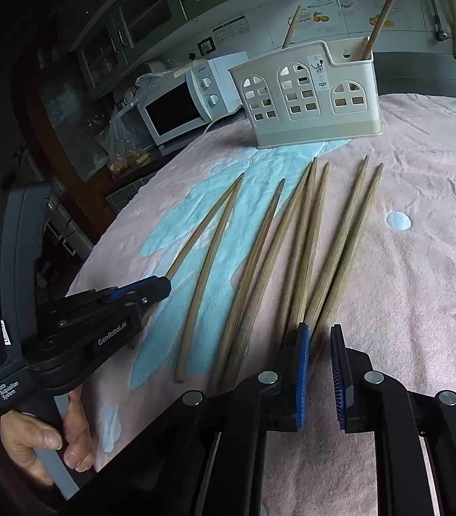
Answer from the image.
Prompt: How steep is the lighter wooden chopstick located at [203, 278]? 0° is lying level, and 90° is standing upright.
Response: 0 degrees.

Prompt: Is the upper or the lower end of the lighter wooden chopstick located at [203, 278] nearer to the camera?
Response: Lower.

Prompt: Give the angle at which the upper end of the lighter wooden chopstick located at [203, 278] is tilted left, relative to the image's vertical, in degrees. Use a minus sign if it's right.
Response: -17

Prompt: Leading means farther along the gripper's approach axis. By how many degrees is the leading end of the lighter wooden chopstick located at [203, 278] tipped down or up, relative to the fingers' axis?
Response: 37 degrees up.

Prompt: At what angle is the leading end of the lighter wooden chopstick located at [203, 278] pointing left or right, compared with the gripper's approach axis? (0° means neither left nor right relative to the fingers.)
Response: 0 degrees.

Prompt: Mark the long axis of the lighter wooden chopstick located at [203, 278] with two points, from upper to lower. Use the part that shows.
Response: [242, 177] and [178, 382]

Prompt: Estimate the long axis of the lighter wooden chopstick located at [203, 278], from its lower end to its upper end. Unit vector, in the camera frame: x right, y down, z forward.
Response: x=0.22, y=-0.75, z=0.62

